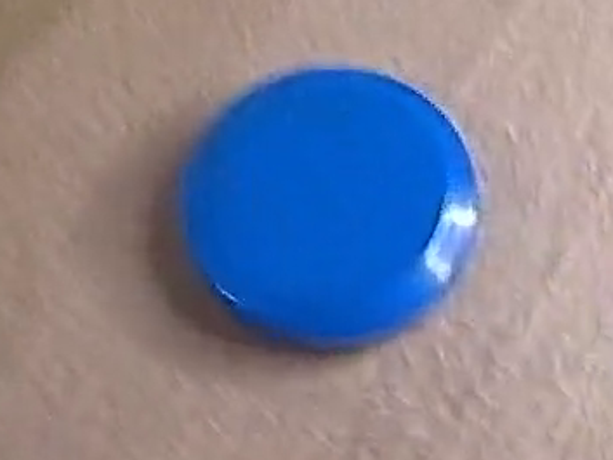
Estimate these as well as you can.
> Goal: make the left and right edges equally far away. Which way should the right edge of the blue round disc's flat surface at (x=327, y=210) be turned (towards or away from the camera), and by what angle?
Turn it 1 degree away from the camera
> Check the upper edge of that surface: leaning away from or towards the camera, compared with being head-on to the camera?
Away
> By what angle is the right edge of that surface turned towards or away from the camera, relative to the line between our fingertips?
4 degrees towards
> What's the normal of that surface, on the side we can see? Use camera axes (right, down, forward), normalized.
x=-0.04, y=-0.32, z=-0.95
